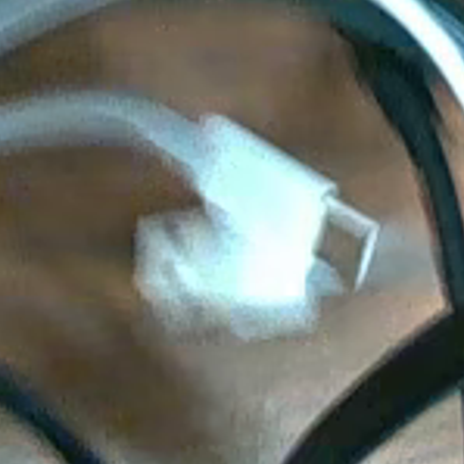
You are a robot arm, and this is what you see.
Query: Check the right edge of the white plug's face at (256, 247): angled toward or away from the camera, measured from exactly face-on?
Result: away
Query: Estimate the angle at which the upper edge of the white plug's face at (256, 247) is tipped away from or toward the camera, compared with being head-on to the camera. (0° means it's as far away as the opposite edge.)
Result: 2 deg toward
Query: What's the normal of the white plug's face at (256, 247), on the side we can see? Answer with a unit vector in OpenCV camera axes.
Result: [0.17, 0.02, -0.99]
